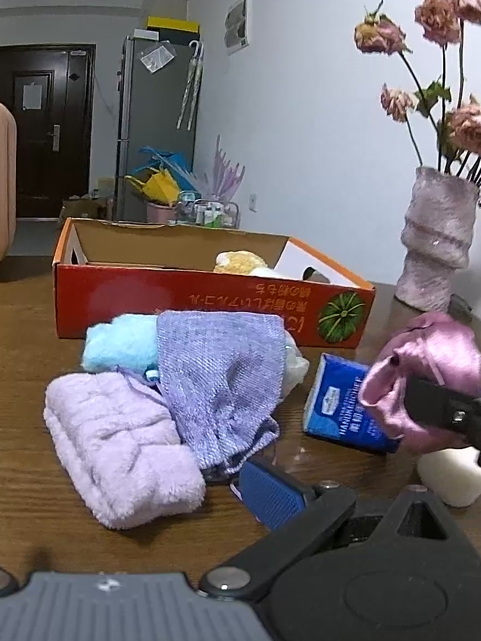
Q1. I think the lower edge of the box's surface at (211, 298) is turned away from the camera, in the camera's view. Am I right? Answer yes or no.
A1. yes

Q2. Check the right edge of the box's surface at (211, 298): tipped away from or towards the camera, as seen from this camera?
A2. away

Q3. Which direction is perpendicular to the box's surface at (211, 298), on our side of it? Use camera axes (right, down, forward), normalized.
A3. x=0.31, y=0.46, z=-0.84

